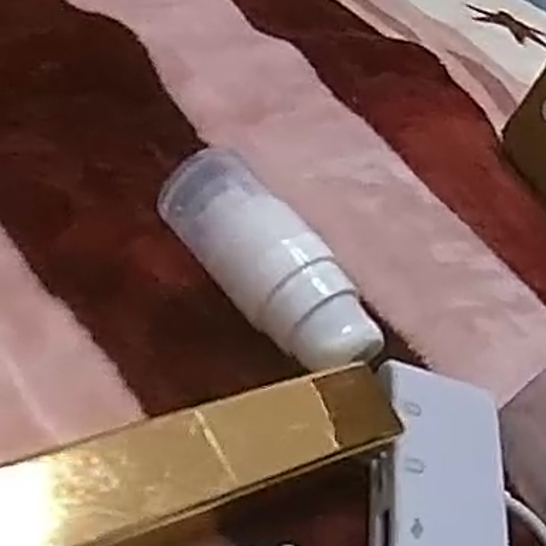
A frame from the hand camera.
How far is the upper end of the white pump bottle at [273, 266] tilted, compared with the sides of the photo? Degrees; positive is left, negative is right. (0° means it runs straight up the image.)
39

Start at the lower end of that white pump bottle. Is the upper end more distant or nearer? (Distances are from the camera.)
more distant

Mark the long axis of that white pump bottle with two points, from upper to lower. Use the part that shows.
[185, 161] and [359, 374]

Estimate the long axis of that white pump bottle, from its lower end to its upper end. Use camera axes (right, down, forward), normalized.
[-0.59, -0.72, 0.36]

